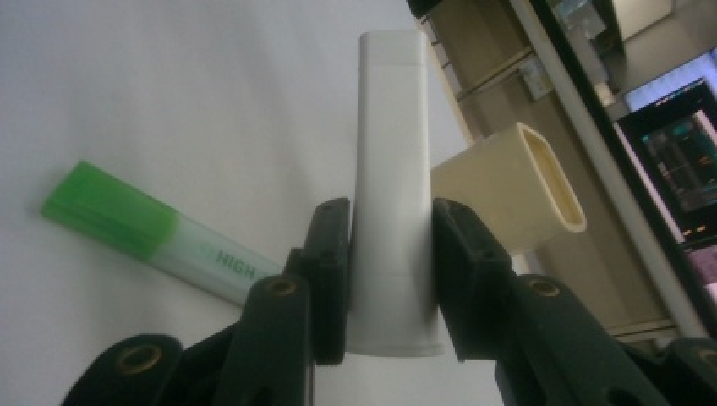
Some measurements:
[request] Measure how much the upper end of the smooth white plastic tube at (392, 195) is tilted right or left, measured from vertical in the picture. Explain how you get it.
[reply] Ends: upper (394, 31); lower (389, 355)
Result: right by 1 degree
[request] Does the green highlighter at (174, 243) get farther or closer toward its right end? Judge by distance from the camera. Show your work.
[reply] Ends: right (269, 290); left (57, 186)
Axis, left to right (right, down, forward): [0.70, 0.52, 0.49]
Result: farther
